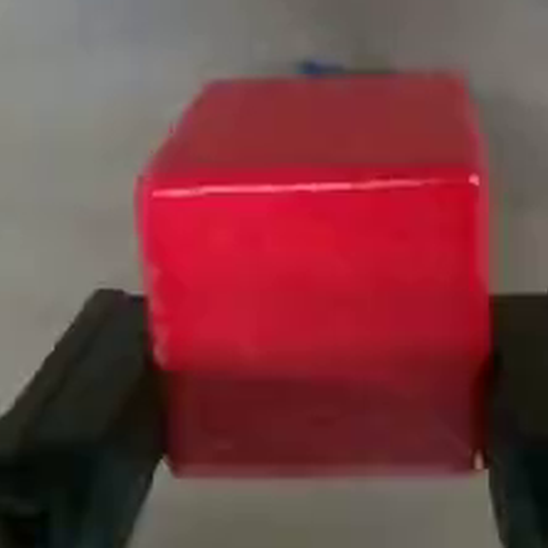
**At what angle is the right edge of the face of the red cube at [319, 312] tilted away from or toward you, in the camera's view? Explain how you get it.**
Normal (right, down, forward): (-0.15, 0.40, -0.90)
Result: 7° toward me.

